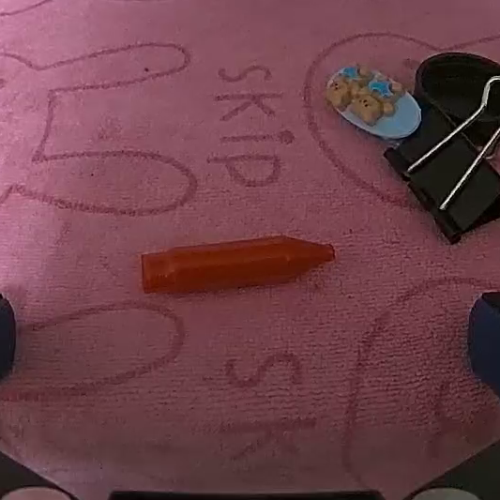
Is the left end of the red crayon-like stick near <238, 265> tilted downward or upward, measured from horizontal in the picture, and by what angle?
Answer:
Downward by 6°
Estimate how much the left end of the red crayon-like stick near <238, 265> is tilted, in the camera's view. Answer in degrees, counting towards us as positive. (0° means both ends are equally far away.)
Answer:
7
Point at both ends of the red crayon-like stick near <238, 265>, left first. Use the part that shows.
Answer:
<141, 274> and <335, 253>
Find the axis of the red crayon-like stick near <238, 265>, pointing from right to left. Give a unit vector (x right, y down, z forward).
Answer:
(-0.98, 0.11, -0.14)
